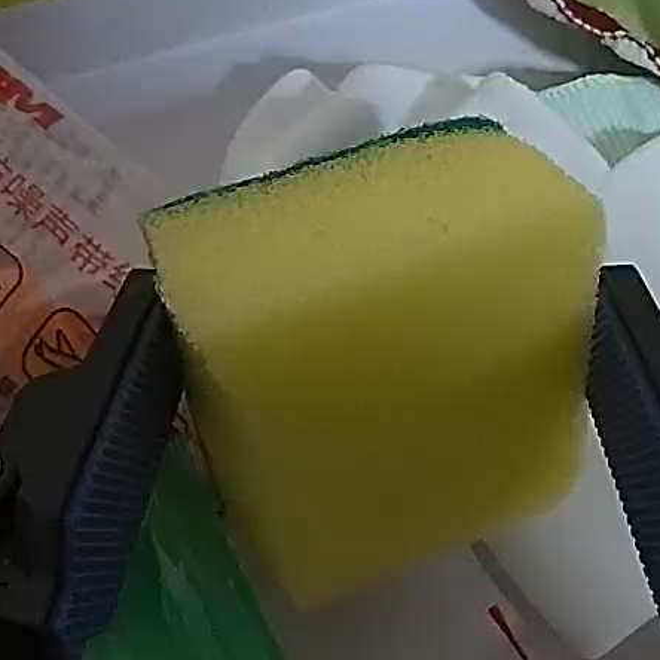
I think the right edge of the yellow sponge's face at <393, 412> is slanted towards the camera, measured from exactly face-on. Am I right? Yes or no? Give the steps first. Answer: Normal (right, down, forward): [0.26, 0.58, -0.77]
Result: No.
